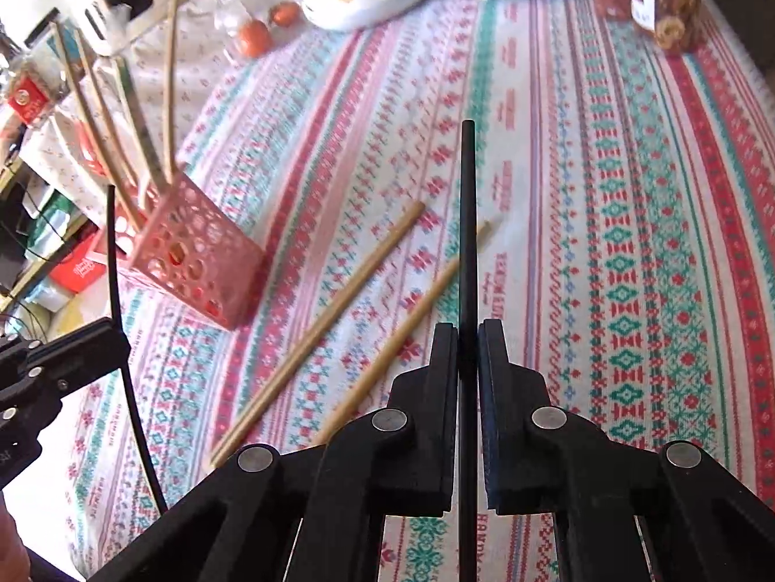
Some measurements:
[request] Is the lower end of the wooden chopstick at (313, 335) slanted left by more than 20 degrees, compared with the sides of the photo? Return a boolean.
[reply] True
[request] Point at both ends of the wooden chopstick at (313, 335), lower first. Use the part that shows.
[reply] (210, 469) and (422, 202)
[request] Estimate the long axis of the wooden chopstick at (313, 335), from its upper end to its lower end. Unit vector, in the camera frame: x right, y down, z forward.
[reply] (-0.62, 0.78, -0.10)
